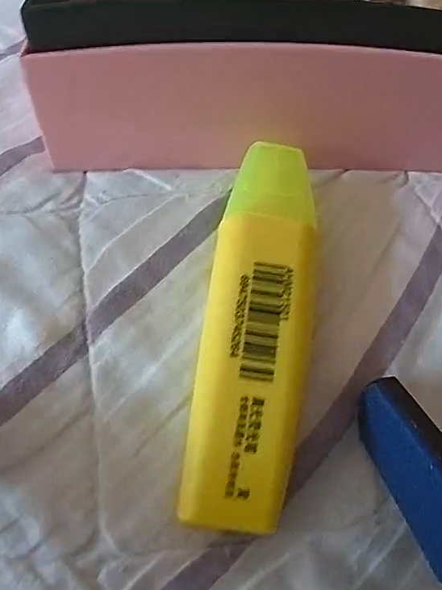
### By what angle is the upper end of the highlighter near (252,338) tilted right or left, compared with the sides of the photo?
Right by 8°

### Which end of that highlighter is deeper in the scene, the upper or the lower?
The upper end

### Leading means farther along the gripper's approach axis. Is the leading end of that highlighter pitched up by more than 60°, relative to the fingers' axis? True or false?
False

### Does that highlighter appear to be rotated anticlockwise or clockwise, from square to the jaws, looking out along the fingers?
Clockwise

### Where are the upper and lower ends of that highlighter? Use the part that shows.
(275,142) and (217,531)

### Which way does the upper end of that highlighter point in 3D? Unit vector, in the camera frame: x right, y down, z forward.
x=0.15, y=-0.90, z=0.40

